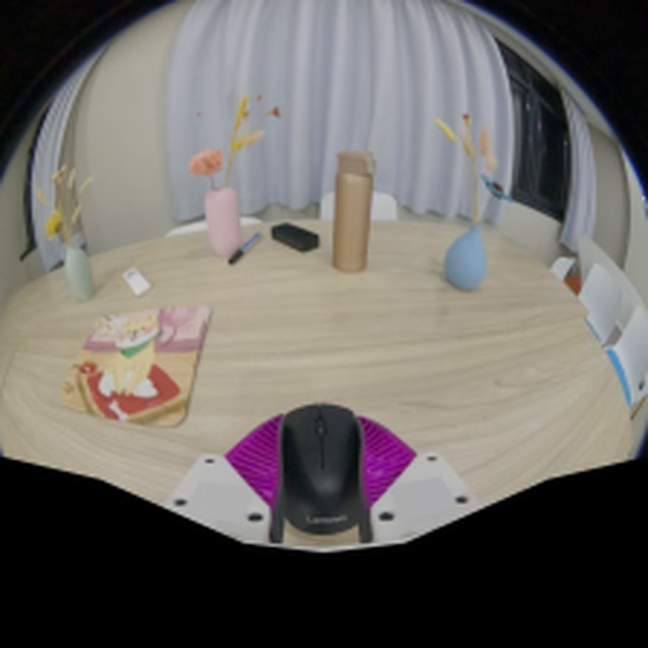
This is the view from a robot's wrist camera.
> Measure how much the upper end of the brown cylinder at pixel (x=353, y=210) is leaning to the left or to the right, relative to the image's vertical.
5 degrees right
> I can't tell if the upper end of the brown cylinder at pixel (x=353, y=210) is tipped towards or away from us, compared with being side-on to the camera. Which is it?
towards
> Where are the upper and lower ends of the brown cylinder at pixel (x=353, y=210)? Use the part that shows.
(x=357, y=151) and (x=347, y=270)
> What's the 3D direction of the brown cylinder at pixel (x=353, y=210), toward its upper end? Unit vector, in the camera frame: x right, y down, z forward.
(0.04, -0.76, -0.65)
